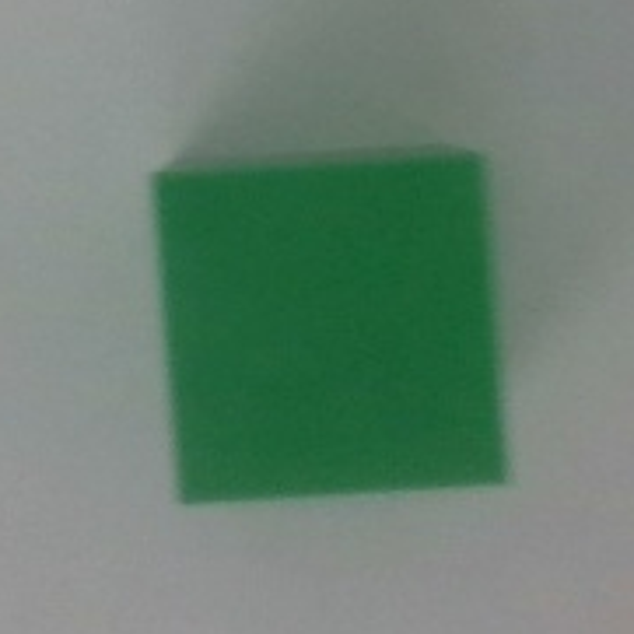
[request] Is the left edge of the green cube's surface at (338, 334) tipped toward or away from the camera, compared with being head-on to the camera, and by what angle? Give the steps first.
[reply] Normal (right, down, forward): [0.03, 0.13, -0.99]
Result: 2° toward
